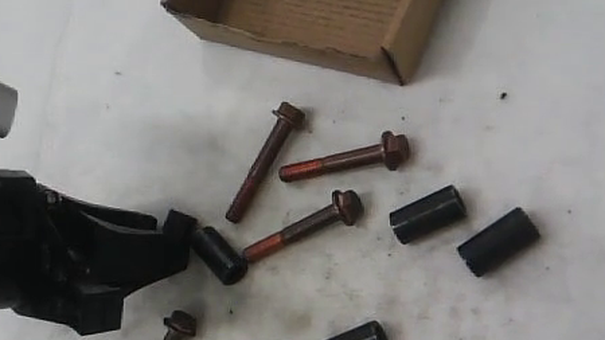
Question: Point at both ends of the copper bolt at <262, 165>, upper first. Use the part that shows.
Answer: <295, 107> and <231, 222>

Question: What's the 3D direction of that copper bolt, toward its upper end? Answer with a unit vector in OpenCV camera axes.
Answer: (0.50, -0.87, -0.04)

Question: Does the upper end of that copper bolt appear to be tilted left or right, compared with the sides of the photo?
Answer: Right

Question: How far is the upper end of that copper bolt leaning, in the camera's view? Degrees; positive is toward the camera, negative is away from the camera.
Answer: 4

